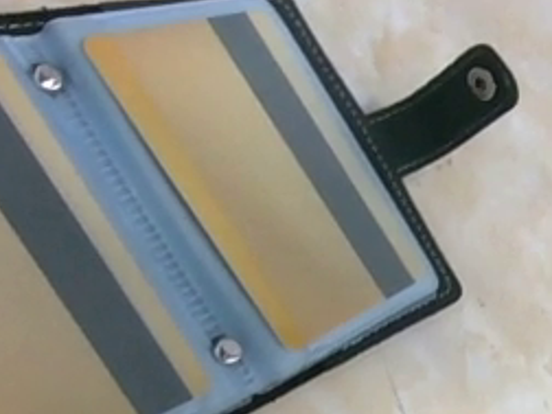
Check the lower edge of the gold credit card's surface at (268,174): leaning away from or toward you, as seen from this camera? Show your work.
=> Normal (right, down, forward): x=0.52, y=-0.38, z=-0.77
Result: toward
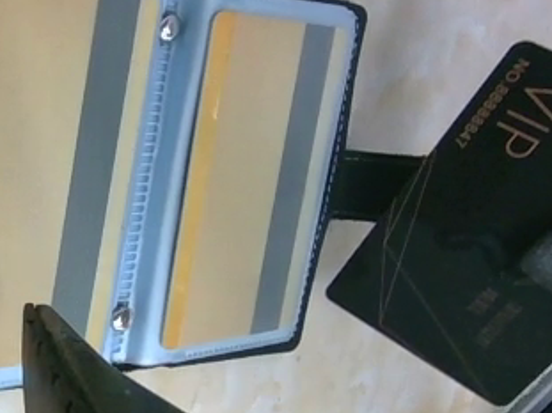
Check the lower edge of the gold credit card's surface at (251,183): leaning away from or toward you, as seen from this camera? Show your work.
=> Normal (right, down, forward): x=0.80, y=0.22, z=-0.56
Result: away
